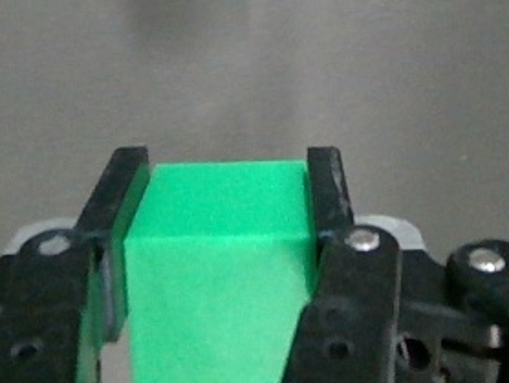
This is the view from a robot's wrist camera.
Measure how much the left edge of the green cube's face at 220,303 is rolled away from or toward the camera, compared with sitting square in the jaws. 1 degree toward
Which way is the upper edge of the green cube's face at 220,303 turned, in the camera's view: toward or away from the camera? toward
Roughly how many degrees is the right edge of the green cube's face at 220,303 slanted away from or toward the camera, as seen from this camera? 4 degrees toward
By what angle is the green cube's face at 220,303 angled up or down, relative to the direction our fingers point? 0 degrees
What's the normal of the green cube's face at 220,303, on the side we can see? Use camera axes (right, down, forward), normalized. (-0.01, 0.40, -0.92)
